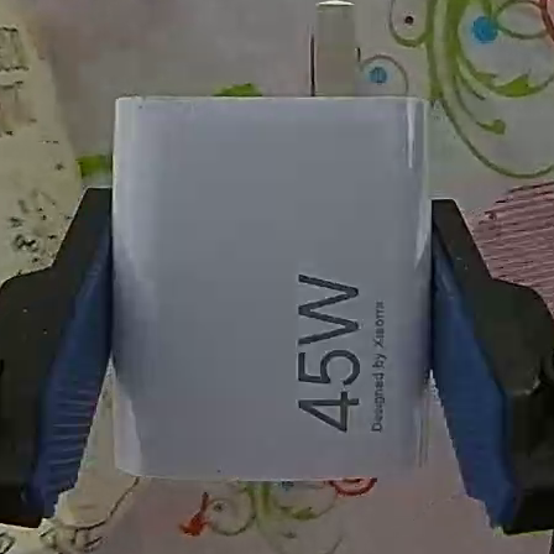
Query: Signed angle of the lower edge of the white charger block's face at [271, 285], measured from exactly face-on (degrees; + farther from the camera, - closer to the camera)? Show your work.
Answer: Normal (right, down, forward): (-0.01, 0.11, -0.99)
Result: 7
